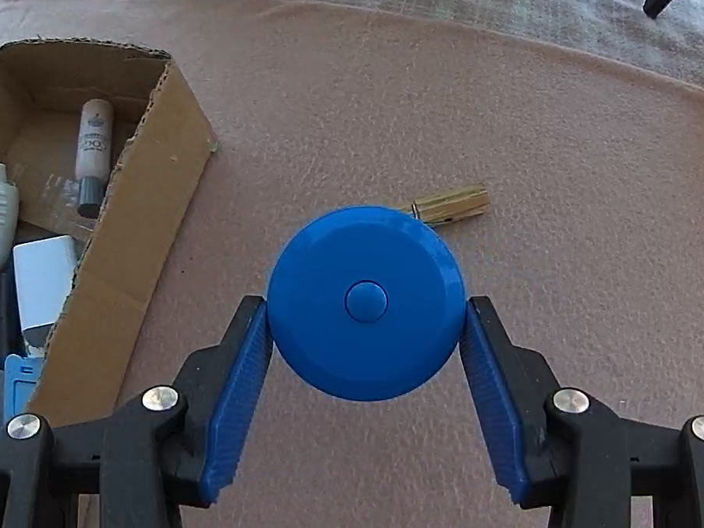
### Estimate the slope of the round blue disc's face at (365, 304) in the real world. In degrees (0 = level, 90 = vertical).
13 degrees.

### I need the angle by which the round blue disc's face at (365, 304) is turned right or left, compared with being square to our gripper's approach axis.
0 degrees.

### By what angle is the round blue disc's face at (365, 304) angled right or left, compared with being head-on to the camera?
0 degrees.

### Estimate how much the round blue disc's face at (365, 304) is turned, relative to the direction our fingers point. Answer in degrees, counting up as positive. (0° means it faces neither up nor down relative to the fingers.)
31

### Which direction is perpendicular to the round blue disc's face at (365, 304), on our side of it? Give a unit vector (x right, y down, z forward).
[-0.02, -0.12, -0.99]

